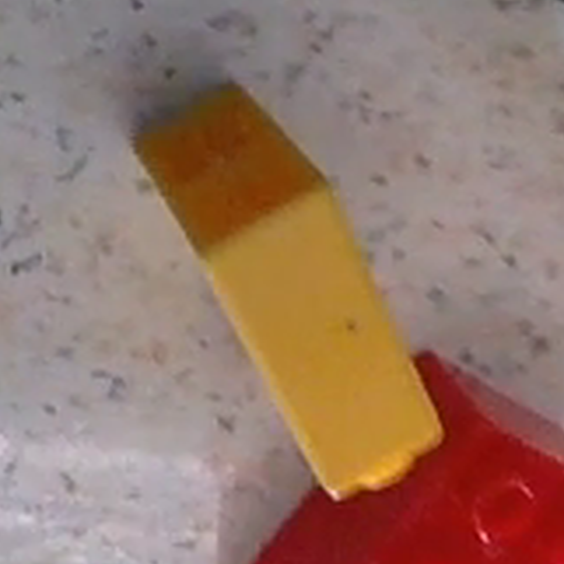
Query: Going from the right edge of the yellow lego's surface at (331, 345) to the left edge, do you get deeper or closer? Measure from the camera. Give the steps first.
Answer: Normal (right, down, forward): x=0.32, y=0.46, z=-0.83
Result: Closer.
